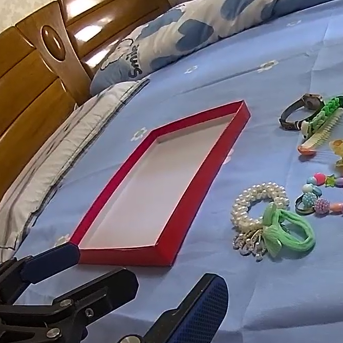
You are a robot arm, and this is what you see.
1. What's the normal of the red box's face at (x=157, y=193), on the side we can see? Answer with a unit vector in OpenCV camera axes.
x=-0.53, y=-0.75, z=-0.40
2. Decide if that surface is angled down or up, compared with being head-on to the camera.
up
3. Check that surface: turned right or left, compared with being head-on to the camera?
left
